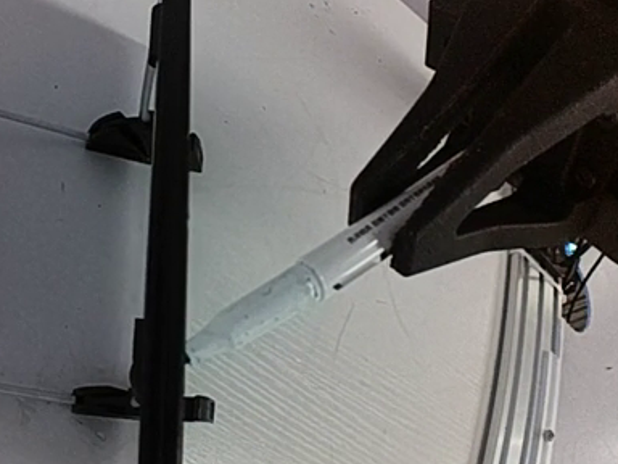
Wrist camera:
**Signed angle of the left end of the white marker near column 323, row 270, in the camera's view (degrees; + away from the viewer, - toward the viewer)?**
-21

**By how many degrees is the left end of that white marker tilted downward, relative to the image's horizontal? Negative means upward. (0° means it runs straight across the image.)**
36

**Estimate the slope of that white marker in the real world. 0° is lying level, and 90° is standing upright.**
24°

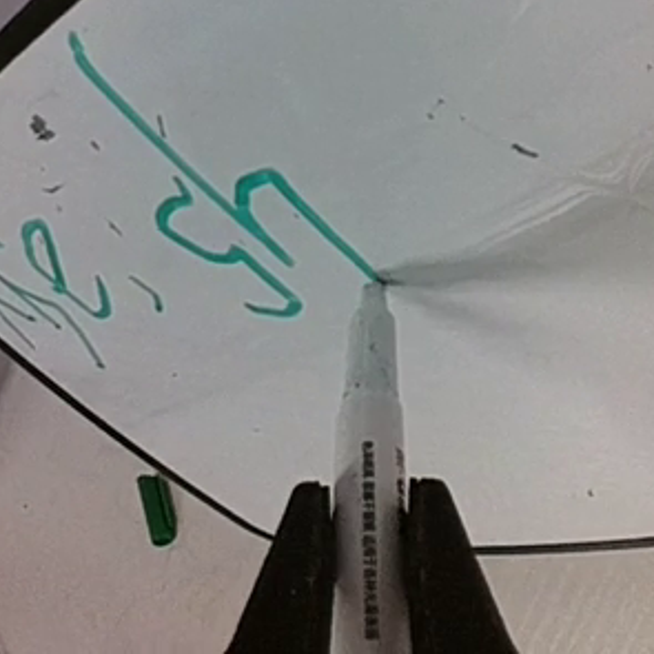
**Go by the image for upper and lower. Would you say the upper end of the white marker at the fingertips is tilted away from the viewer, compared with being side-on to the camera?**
Yes

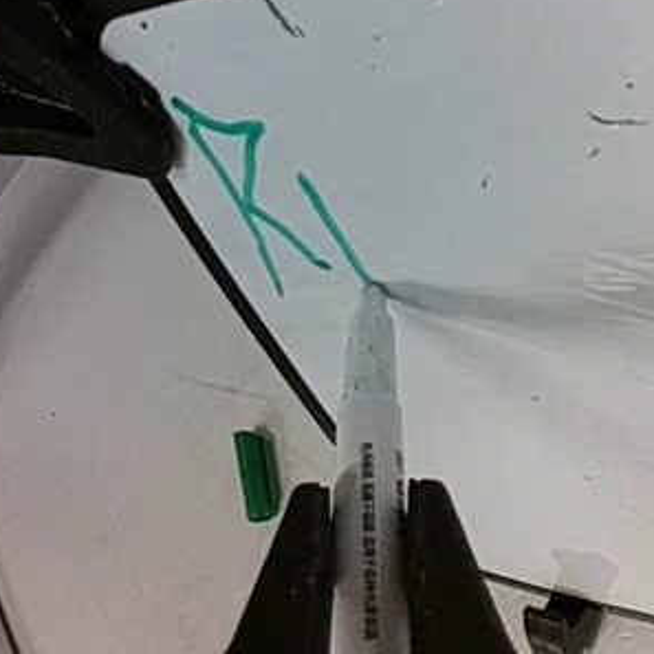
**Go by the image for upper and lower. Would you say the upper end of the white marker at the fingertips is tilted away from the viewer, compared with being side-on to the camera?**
Yes

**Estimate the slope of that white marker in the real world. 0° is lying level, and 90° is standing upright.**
25°

